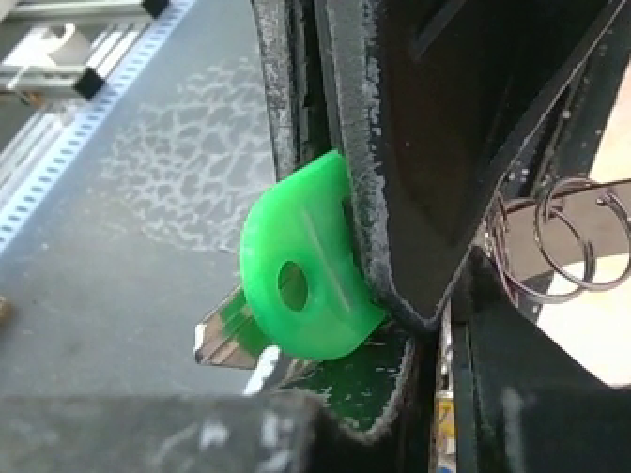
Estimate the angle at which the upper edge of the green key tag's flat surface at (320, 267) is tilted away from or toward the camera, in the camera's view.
6 deg away from the camera
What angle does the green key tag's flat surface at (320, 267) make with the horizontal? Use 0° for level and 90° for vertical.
81 deg
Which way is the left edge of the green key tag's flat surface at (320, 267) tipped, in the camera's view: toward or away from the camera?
toward the camera
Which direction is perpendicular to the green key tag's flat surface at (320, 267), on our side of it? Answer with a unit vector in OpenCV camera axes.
(0.71, -0.10, -0.69)
